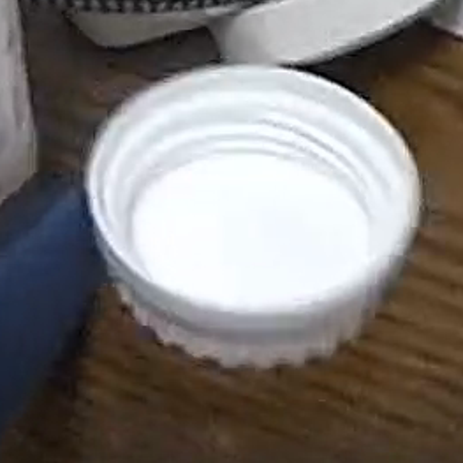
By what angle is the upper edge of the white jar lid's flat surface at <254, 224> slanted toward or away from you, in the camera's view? 13 deg toward.
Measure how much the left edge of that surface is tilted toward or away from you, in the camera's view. 3 deg toward.
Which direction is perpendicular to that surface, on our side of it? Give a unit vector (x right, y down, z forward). (0.03, 0.23, -0.97)
